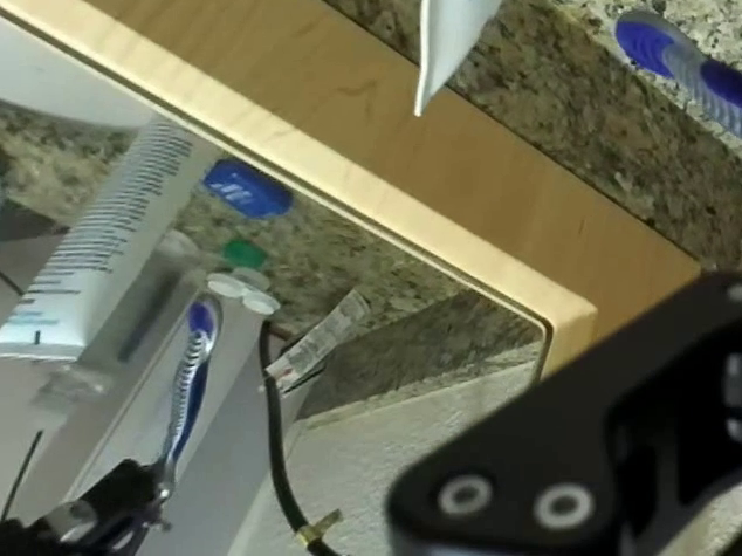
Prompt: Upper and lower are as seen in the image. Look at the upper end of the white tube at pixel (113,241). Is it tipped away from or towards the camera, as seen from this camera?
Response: away

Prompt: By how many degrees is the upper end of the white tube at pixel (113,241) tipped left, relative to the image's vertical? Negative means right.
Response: -33

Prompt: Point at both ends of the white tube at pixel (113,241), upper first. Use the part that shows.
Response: (186,130) and (31,364)

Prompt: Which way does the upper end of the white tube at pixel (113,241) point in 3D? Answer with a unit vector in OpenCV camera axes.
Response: [0.33, -0.87, 0.36]

